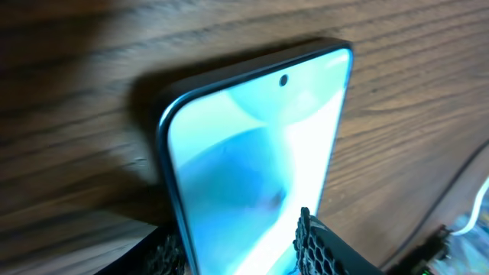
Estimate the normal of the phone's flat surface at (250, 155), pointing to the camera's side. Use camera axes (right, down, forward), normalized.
(0.56, 0.46, -0.70)
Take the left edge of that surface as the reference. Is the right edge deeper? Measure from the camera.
yes
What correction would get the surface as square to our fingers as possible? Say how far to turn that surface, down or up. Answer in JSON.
{"turn": "up", "degrees": 7}
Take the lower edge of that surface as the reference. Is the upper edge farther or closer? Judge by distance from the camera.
closer
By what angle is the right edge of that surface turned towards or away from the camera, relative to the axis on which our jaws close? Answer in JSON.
{"direction": "away", "degrees": 34}
